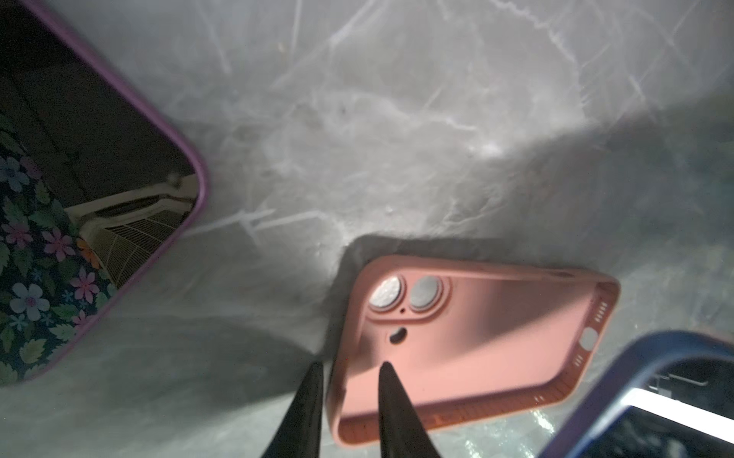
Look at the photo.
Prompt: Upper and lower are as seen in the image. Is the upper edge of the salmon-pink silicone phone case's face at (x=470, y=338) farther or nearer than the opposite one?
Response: Nearer.

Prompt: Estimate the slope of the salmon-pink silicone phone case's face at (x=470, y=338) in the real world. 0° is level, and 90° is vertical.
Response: 0 degrees.

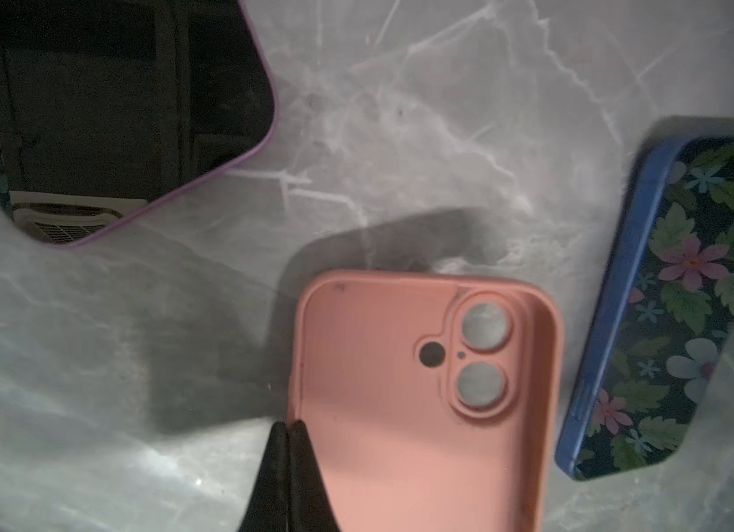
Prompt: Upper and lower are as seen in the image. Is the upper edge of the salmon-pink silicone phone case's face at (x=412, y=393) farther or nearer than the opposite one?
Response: Nearer.

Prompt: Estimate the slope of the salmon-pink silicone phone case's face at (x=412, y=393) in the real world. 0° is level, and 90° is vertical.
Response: 6 degrees.

